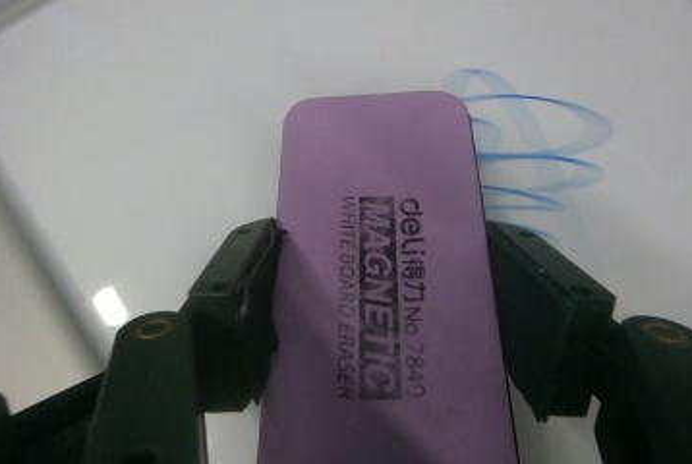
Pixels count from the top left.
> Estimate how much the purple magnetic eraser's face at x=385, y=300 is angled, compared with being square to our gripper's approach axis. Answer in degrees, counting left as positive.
8
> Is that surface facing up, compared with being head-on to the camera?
Yes.
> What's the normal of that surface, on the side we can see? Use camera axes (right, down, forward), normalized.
(-0.08, -0.34, -0.94)
